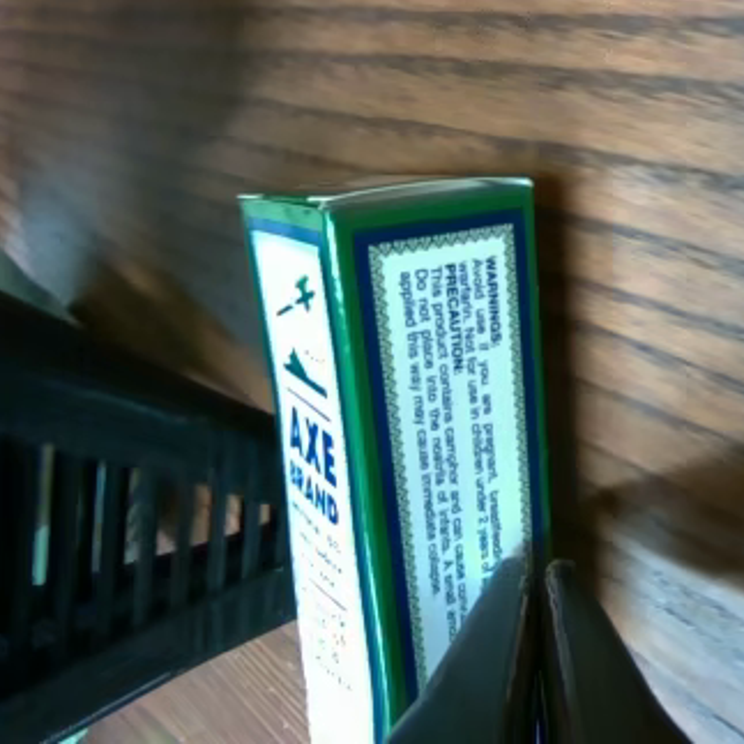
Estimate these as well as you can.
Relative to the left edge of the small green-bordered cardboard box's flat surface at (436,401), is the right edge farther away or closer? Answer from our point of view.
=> Farther away.
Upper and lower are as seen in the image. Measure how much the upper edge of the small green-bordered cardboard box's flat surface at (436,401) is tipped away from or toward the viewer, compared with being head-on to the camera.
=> 17° toward the viewer.
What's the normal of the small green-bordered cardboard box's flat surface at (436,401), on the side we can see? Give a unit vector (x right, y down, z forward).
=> [0.37, 0.23, -0.90]
